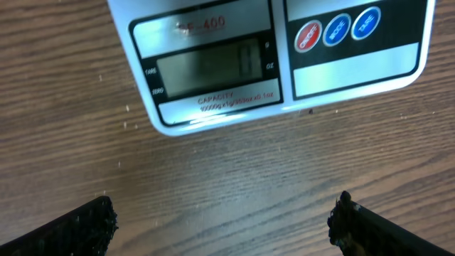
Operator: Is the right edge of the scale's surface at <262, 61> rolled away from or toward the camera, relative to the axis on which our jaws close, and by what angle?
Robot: 3° away
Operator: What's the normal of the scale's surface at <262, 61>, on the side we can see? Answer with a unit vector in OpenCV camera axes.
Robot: x=0.04, y=0.39, z=-0.92
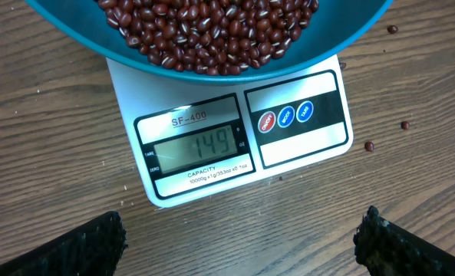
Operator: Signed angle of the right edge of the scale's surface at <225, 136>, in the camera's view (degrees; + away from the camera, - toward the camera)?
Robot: 5
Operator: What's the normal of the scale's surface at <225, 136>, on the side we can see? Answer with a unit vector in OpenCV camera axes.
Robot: x=0.09, y=0.08, z=-0.99
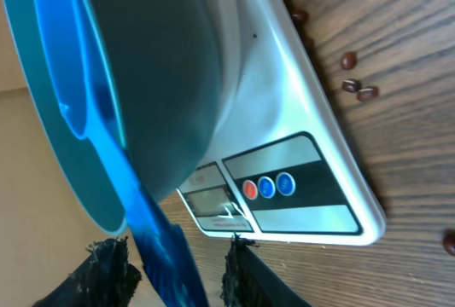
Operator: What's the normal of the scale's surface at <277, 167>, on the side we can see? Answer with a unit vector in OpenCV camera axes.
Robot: x=-0.65, y=0.39, z=-0.65
